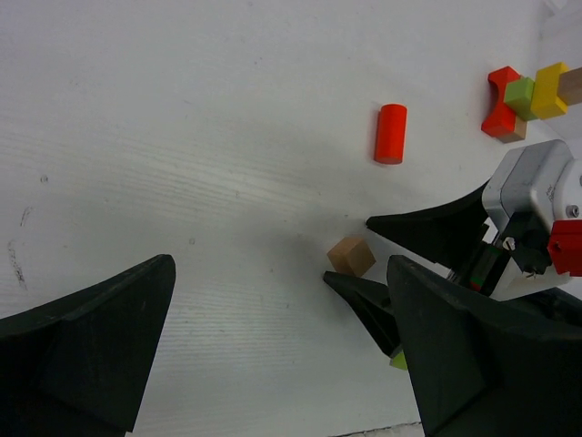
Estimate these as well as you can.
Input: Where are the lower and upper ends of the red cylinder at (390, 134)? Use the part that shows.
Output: (389, 163) and (392, 104)
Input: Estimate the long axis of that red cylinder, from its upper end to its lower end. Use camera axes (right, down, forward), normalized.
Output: (-0.10, 0.99, -0.12)
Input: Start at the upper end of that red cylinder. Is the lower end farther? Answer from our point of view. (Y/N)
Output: N
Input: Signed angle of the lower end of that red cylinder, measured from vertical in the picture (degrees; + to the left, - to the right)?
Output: 4
